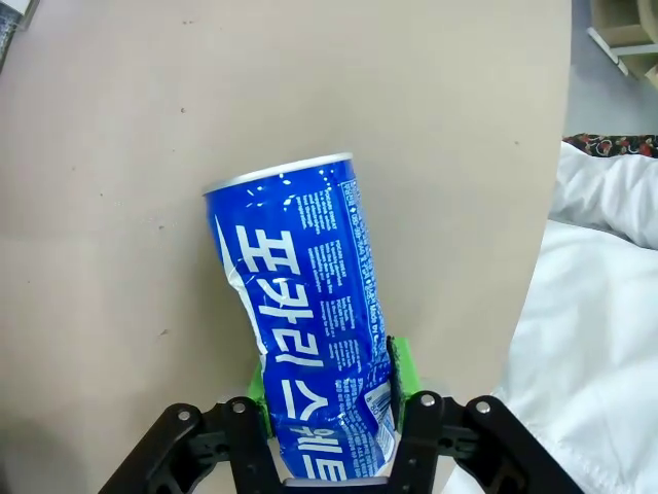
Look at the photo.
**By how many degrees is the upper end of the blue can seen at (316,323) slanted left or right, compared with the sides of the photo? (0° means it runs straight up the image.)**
13° left

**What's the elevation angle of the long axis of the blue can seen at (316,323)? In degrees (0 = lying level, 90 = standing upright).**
1°

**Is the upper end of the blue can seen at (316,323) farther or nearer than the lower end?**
nearer

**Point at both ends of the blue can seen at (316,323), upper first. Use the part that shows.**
(282,164) and (353,480)

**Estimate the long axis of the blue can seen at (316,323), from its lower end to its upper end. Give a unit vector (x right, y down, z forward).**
(-0.19, -0.95, -0.24)

